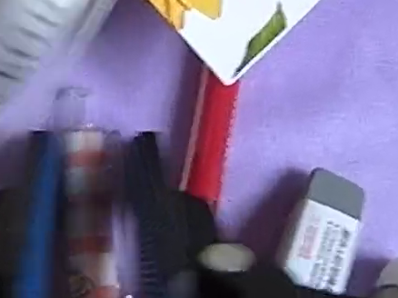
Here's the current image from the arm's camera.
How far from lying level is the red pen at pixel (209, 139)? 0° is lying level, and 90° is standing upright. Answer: 2°
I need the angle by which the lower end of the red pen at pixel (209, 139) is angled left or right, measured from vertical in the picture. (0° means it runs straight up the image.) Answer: left by 9°
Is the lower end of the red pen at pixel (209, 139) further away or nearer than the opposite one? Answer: nearer
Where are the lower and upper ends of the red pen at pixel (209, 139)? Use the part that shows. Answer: (197, 207) and (219, 70)
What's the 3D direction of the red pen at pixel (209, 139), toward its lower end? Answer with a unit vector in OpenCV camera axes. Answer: x=-0.15, y=0.95, z=-0.28
